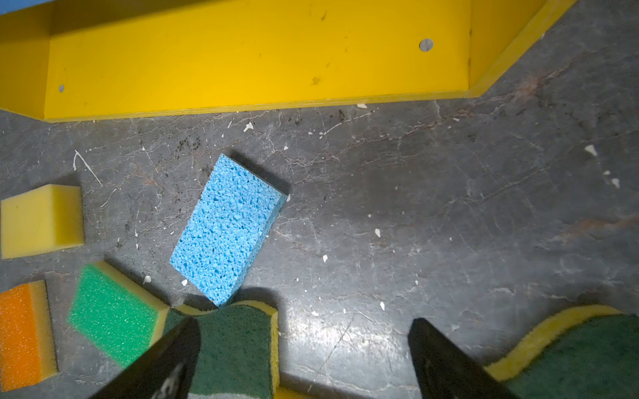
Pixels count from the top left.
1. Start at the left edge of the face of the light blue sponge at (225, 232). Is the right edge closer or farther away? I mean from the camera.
Closer.
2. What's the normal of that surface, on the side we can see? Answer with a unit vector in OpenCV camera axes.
[-0.21, -0.04, -0.98]
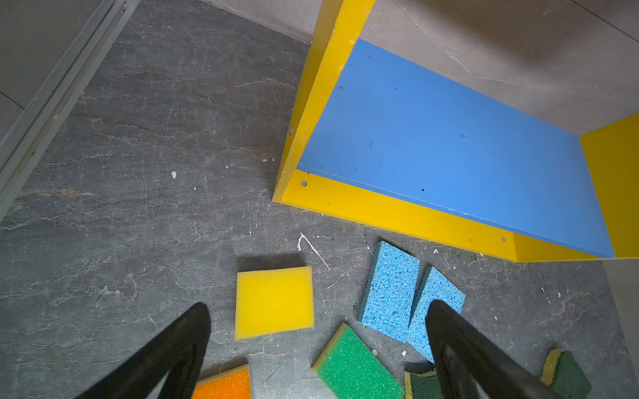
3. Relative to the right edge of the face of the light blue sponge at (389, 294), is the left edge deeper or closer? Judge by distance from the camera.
Closer.
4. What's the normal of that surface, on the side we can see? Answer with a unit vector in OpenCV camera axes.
[0.30, -0.26, -0.92]
